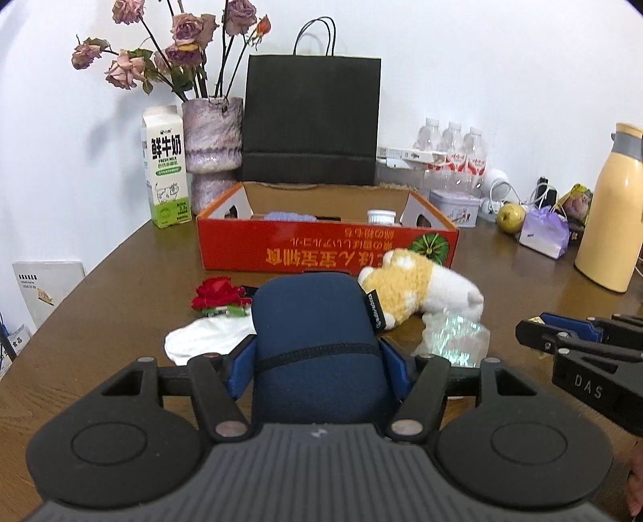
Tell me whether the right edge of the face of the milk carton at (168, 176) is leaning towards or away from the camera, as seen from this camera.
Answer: away from the camera
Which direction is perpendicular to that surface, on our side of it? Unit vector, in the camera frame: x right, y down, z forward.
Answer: x=0.66, y=0.34, z=-0.67
